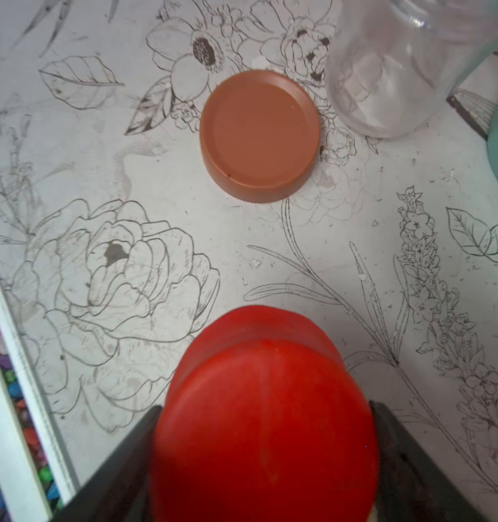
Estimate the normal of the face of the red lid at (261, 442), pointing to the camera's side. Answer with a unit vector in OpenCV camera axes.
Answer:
[0.01, -0.02, -1.00]
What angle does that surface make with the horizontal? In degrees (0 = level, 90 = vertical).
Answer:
6 degrees
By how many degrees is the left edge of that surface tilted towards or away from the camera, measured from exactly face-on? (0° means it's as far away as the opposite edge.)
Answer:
4 degrees towards
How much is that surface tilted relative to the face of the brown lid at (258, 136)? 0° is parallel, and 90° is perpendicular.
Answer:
6 degrees
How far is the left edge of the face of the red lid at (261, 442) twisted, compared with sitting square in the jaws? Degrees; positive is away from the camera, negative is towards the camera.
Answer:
-5
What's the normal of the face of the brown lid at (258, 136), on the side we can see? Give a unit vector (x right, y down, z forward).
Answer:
[-0.01, -0.11, -0.99]
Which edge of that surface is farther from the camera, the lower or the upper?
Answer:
upper
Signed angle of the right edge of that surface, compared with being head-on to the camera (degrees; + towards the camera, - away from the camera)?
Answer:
-2
